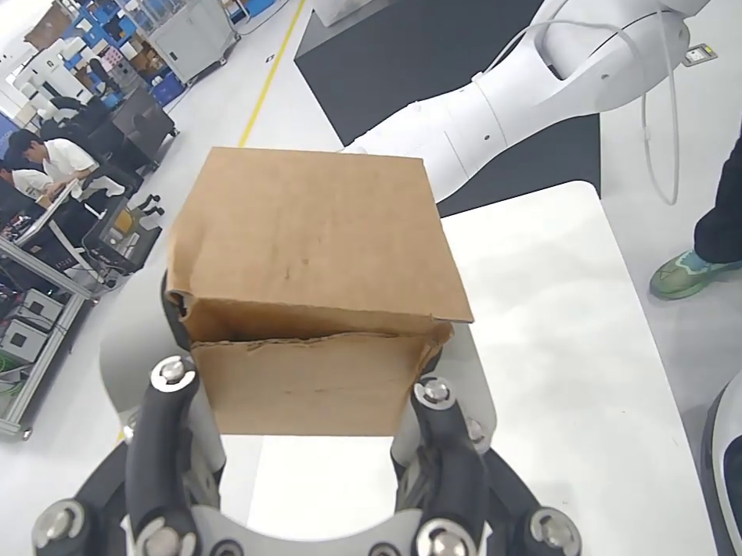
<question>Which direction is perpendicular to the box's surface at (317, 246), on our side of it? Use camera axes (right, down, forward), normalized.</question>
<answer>(0.18, -0.70, -0.69)</answer>
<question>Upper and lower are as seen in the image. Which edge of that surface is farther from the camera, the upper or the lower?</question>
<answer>upper</answer>
